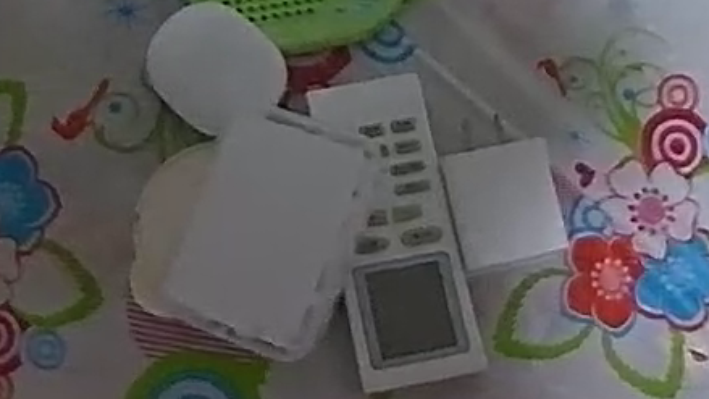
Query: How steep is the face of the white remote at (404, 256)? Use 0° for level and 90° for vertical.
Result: 1 degree
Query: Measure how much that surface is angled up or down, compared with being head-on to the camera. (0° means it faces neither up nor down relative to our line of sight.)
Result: Up by 8 degrees
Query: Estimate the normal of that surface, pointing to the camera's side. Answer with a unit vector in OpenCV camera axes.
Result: [-0.03, -0.19, -0.98]
